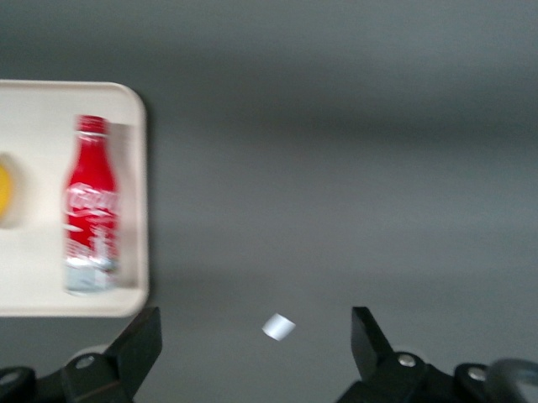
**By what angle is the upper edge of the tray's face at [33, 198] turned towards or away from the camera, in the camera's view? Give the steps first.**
Normal (right, down, forward): [0.04, 0.06, -1.00]
Result: Towards by 4°

